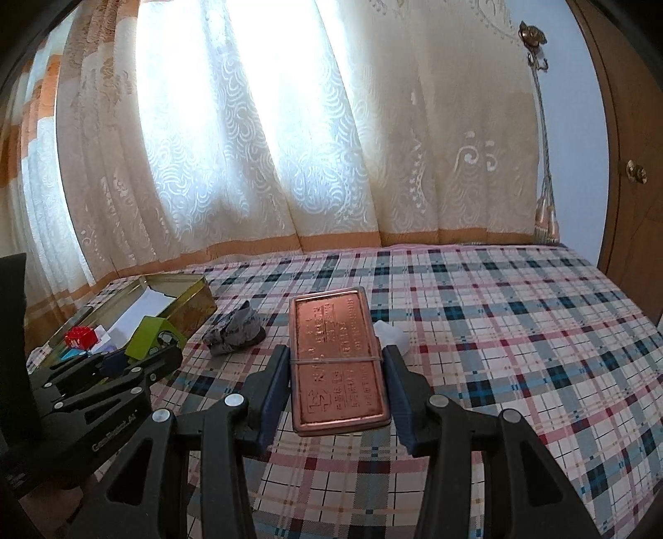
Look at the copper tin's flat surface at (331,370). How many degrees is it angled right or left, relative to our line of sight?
Left by 10 degrees.
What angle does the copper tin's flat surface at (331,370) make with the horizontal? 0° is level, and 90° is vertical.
18 degrees.
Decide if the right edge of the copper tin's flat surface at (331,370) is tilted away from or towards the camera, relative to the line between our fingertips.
Towards the camera.
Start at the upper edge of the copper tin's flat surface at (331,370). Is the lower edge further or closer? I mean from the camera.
Closer.
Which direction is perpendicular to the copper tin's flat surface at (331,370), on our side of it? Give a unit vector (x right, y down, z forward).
(-0.15, -0.71, -0.69)
